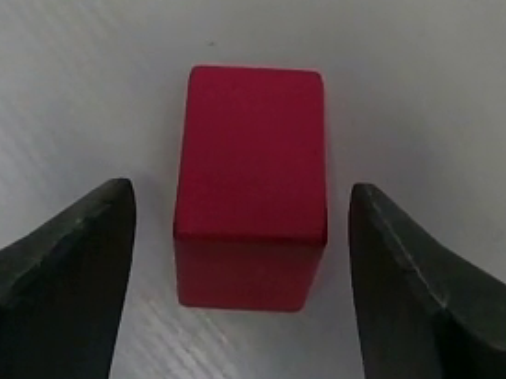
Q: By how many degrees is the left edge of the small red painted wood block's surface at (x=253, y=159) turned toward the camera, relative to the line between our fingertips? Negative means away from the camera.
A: 0
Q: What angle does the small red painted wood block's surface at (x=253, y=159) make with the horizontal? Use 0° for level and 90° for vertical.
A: 42 degrees
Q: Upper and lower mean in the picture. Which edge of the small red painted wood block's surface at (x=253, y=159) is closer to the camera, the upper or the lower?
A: the lower edge
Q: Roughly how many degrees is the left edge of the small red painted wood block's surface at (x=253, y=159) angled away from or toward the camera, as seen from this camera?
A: 2 degrees away from the camera
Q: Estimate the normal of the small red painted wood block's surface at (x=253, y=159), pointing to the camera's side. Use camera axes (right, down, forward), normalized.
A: [-0.03, -0.41, -0.91]
